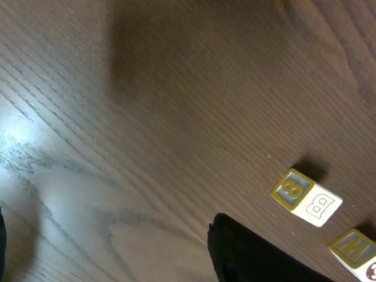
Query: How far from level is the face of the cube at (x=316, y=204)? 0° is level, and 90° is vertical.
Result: 2°
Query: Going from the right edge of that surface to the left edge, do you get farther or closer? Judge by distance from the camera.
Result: Closer
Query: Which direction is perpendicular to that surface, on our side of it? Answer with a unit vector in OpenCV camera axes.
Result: (0.27, 0.29, -0.92)
